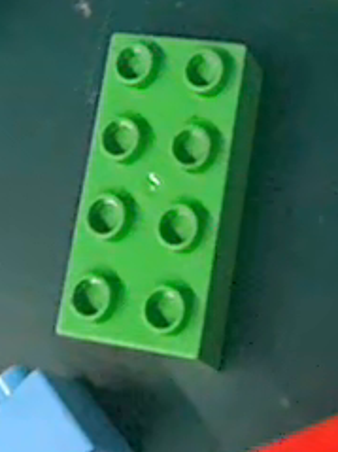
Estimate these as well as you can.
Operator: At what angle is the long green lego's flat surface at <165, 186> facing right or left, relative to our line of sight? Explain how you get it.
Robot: Normal (right, down, forward): x=-0.26, y=-0.23, z=-0.94
Result: left by 16 degrees
